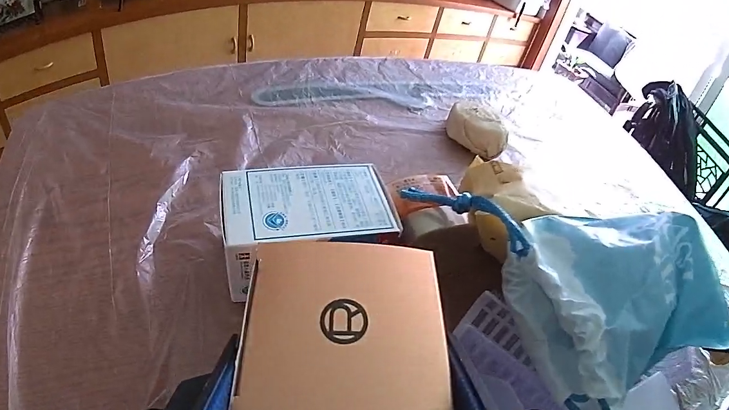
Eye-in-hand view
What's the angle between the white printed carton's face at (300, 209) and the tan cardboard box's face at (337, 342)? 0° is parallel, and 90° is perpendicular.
8°
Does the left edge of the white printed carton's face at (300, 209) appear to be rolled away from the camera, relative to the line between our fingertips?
no
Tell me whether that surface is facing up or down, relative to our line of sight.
up
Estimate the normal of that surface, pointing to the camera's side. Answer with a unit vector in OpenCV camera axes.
(0.20, -0.69, -0.70)
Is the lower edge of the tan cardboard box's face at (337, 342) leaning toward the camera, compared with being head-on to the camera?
yes
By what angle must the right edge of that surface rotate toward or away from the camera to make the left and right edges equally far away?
turn it 1° toward the camera
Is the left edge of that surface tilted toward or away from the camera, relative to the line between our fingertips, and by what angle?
0°
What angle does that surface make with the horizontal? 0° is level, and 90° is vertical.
9°
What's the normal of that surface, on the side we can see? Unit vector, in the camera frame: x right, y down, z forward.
(0.06, -0.72, -0.69)
